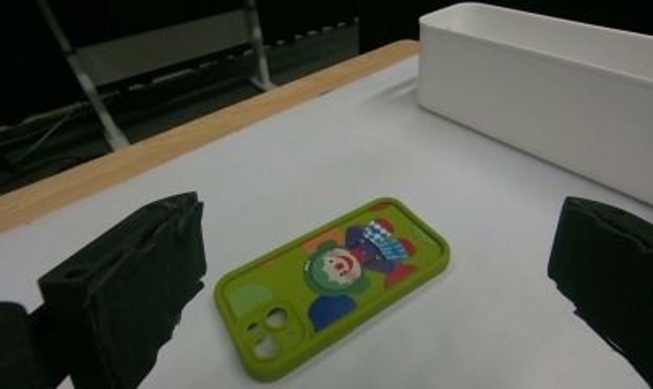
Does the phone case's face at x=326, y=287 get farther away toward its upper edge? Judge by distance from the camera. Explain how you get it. Normal (right, down, forward): x=-0.06, y=-0.74, z=-0.66
Result: yes
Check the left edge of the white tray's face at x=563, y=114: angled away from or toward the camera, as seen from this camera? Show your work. Normal (right, down, forward): x=-0.75, y=0.52, z=-0.40
Result: away
